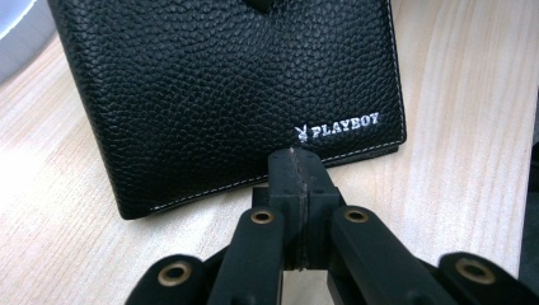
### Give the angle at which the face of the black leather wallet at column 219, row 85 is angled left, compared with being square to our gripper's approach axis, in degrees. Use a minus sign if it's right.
-10

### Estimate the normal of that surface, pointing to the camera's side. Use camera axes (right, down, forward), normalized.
x=0.17, y=0.17, z=-0.97

